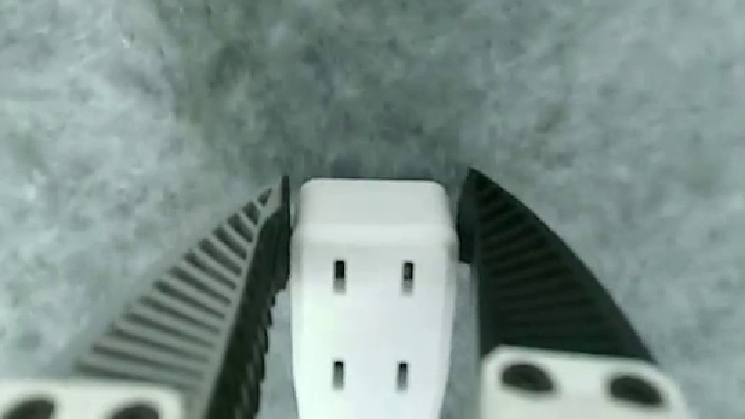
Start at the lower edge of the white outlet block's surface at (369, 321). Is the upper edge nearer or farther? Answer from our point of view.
Nearer.
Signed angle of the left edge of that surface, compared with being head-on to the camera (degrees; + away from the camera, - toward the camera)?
0
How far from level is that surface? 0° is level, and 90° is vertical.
3 degrees.
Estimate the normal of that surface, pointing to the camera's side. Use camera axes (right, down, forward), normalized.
x=0.00, y=0.46, z=-0.89
